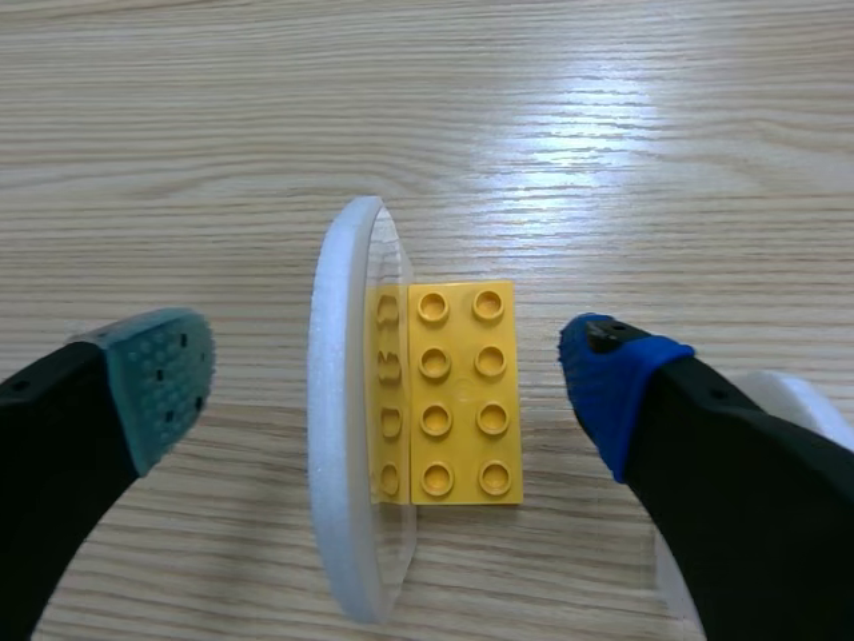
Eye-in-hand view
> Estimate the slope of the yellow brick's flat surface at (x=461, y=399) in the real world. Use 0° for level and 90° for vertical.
5 deg
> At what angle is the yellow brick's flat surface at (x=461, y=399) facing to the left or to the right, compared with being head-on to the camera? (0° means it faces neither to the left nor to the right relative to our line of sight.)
0 deg
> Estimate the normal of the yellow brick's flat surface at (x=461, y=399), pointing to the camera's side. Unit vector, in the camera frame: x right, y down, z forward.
(-0.06, -0.15, -0.99)
